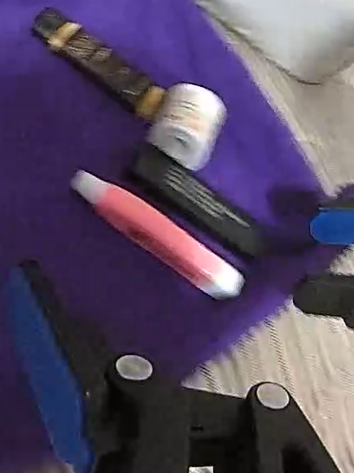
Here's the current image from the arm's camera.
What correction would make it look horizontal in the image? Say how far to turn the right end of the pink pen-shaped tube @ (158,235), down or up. turn it 36° up
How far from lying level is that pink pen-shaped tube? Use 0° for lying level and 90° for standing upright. 0°
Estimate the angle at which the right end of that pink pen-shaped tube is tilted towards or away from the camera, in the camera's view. 15° away from the camera
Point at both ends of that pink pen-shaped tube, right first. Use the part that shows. (237,294) and (76,176)
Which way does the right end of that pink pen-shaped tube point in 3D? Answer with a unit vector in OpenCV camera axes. [0.78, 0.55, 0.29]
